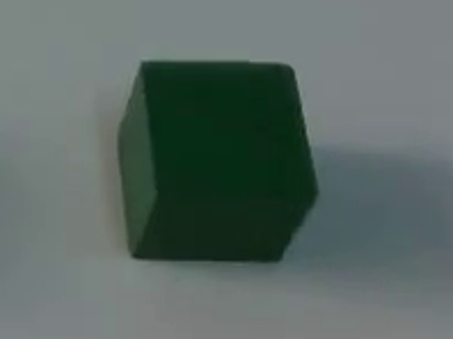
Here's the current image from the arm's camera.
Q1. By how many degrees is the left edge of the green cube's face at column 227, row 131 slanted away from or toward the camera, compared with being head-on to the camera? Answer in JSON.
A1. {"direction": "toward", "degrees": 16}

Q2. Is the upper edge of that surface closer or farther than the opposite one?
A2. farther

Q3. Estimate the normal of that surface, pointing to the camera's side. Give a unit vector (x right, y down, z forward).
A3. [0.23, -0.49, -0.84]

